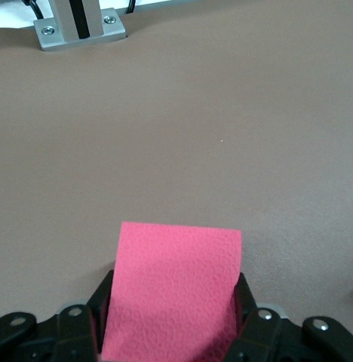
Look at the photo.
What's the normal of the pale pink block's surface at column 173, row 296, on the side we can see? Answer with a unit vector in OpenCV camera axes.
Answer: [0.03, -0.40, -0.92]
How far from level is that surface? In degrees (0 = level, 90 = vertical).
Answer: 5°
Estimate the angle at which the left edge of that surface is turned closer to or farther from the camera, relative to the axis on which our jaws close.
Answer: 5° closer
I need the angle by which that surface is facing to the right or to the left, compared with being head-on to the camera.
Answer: 1° right
